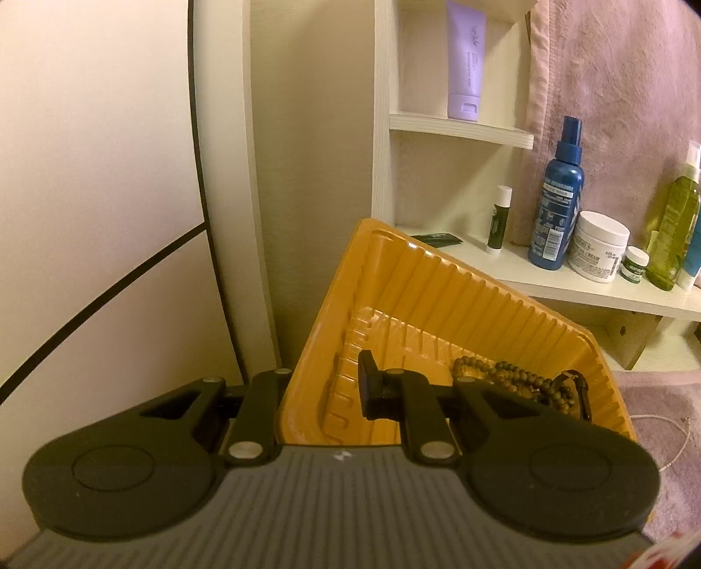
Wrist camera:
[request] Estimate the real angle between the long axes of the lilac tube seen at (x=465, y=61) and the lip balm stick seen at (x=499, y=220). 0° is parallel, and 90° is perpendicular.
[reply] 3 degrees
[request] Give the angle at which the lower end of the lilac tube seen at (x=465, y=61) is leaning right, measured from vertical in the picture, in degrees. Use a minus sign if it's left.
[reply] -1
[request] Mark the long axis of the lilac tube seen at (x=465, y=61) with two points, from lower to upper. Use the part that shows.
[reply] (x=462, y=120) and (x=465, y=2)
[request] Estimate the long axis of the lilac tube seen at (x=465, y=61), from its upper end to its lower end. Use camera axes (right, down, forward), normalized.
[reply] [-0.01, 0.85, 0.53]
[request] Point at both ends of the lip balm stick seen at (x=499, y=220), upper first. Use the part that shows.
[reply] (x=505, y=186) and (x=491, y=254)
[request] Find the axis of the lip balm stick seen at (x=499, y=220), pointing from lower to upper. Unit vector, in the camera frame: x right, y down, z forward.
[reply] [0.04, -0.87, -0.49]
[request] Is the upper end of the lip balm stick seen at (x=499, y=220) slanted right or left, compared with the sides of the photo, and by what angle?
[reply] right by 11 degrees
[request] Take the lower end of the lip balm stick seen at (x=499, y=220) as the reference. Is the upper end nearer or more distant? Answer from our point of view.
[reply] nearer
